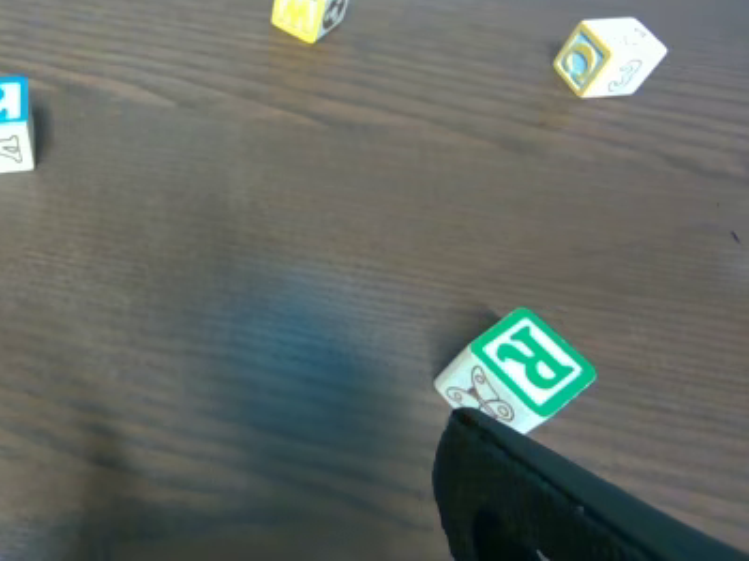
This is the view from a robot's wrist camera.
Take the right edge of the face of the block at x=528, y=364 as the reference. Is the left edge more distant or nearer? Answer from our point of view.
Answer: nearer
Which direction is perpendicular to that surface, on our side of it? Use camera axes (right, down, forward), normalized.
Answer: (0.27, -0.52, -0.81)
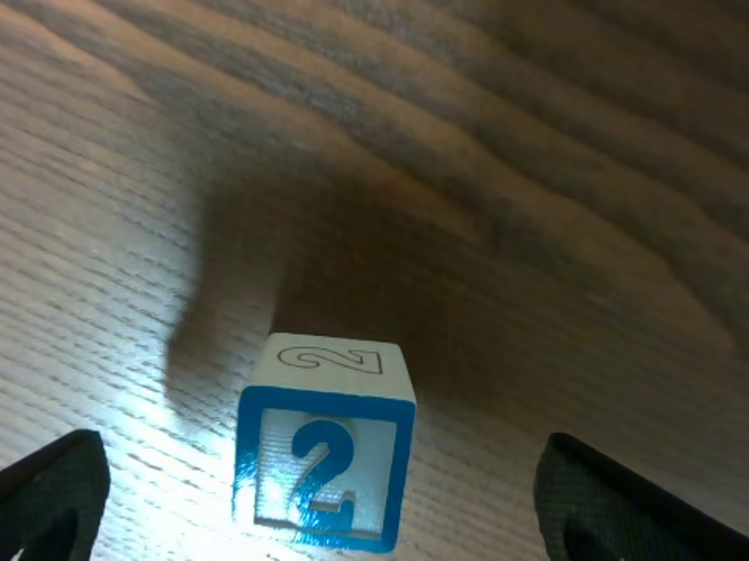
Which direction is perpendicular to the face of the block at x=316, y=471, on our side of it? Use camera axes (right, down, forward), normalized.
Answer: (0.04, 0.13, -0.99)
